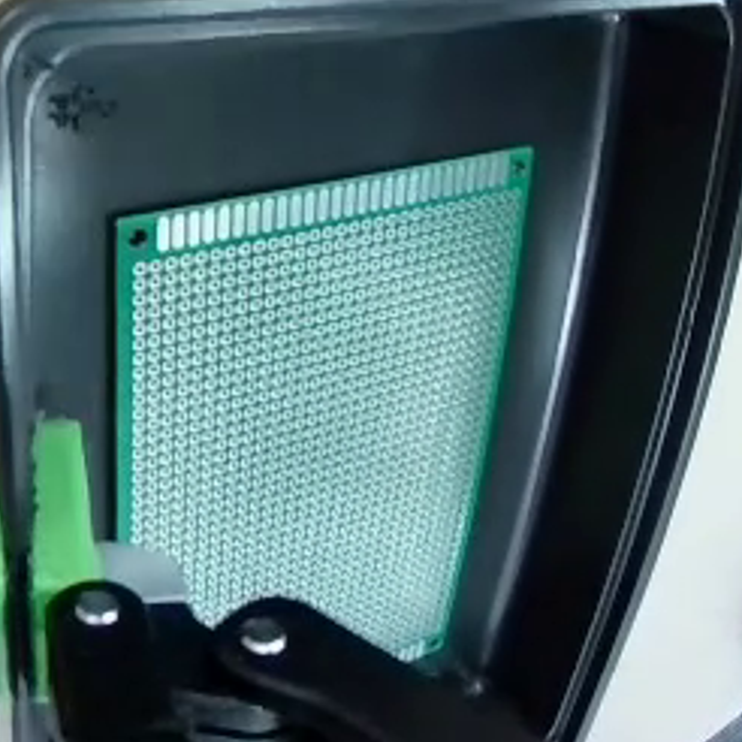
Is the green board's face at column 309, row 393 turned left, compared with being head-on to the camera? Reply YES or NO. NO
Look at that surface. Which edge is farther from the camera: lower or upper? lower
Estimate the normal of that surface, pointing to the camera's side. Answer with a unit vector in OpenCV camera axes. x=0.56, y=0.47, z=-0.69
